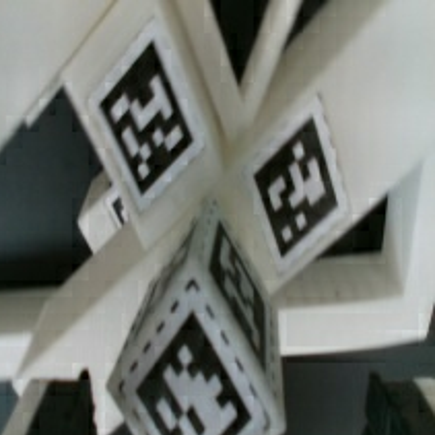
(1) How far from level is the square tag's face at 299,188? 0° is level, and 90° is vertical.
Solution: 1 degree
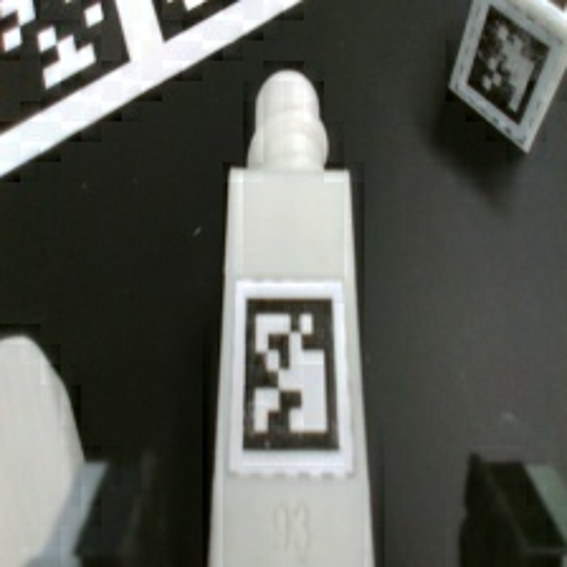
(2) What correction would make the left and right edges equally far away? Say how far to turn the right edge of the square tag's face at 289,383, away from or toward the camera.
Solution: Turn it 2 degrees toward the camera
